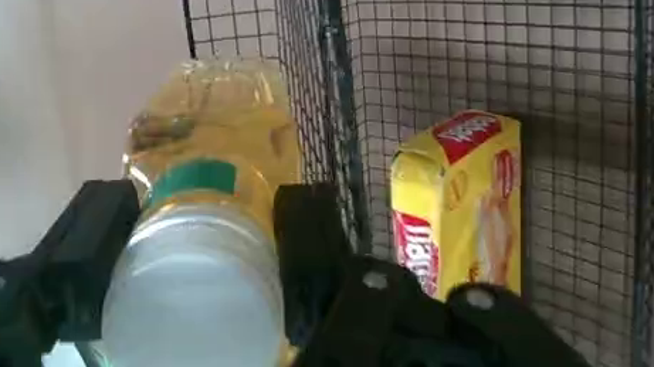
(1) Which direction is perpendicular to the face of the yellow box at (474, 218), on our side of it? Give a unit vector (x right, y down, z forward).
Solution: [0.70, 0.31, -0.65]
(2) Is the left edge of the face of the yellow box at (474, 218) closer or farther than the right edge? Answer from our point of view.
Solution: closer
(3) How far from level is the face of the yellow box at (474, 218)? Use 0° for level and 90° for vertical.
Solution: 81°
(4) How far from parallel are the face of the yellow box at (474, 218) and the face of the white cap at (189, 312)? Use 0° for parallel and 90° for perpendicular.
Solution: 38°
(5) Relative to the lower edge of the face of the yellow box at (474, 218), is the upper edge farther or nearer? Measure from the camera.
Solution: nearer
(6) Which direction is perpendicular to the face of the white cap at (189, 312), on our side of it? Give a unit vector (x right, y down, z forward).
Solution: [0.12, 0.39, -0.91]
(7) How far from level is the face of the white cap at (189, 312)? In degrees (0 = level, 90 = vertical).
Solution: 43°
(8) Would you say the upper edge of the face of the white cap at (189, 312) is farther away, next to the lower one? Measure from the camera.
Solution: no
